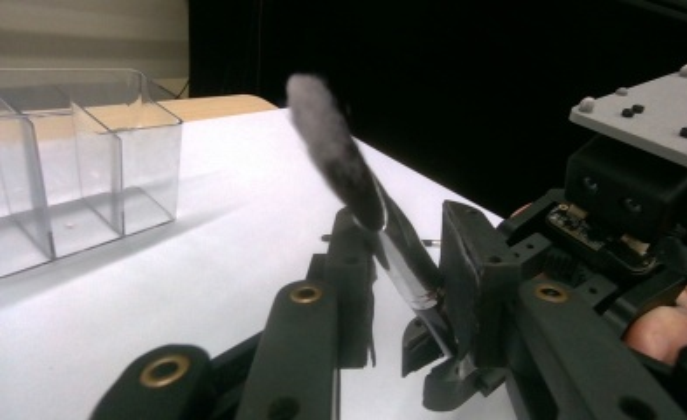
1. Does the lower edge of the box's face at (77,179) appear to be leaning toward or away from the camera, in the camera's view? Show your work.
Normal (right, down, forward): x=0.75, y=0.53, z=-0.40
Result: Away from the camera.
